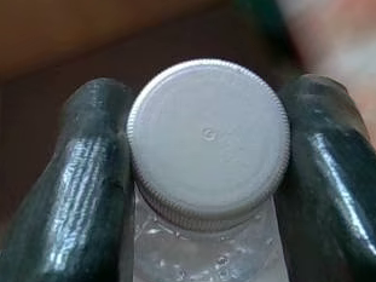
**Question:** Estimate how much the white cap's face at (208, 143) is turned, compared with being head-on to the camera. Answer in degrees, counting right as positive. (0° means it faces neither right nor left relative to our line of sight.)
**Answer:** 3

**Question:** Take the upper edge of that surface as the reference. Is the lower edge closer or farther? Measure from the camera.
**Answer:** Closer.

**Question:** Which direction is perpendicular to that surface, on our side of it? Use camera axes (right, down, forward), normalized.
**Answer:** [0.02, -0.32, -0.95]

